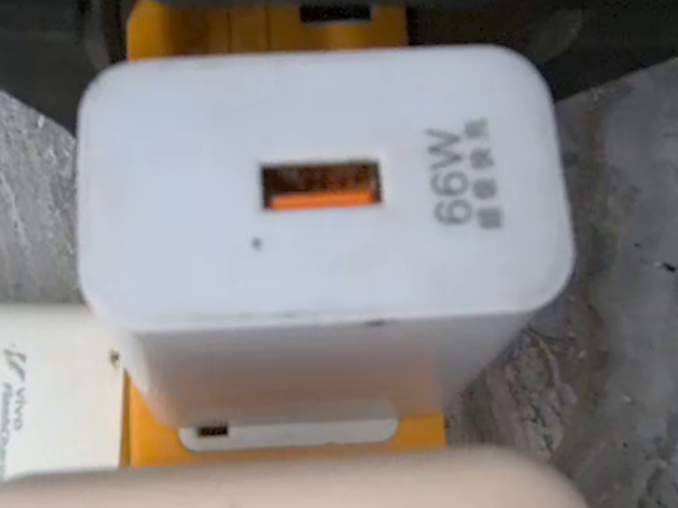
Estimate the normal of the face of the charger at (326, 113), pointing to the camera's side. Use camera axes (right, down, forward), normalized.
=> (0.08, -0.33, -0.94)
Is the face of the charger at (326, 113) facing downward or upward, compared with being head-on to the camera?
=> Up.
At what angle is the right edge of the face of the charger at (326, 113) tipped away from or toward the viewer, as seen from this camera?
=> 4° away.
